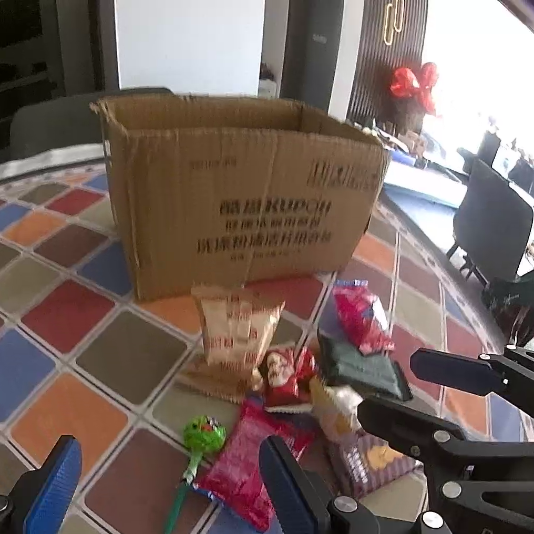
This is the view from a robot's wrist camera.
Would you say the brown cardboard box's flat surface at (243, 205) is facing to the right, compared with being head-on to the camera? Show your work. Normal (right, down, forward): [0.42, 0.66, -0.62]
Result: yes
